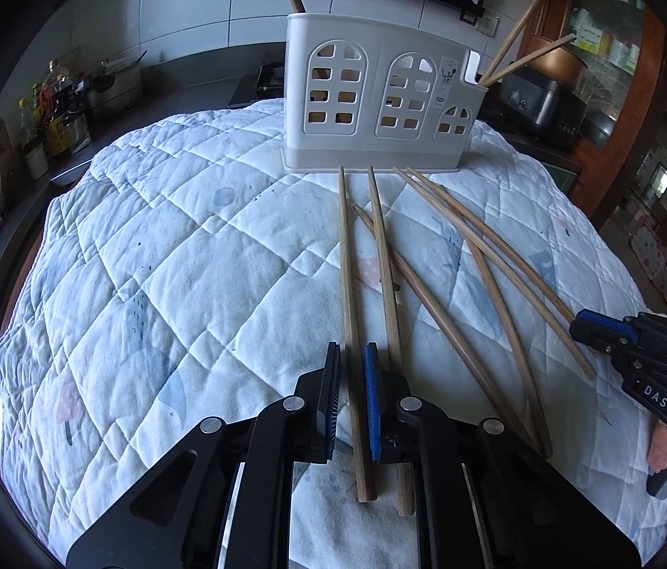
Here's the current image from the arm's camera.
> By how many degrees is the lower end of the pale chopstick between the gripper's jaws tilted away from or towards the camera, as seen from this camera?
40° towards.
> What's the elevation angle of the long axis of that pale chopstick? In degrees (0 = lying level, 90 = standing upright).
1°.
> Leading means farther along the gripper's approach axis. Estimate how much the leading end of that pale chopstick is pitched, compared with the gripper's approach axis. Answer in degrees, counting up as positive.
37
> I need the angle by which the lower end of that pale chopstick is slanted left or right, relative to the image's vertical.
4° right.
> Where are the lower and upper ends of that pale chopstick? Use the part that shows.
<365, 502> and <339, 167>
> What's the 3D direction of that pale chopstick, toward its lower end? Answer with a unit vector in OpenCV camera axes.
[0.03, 0.80, -0.60]
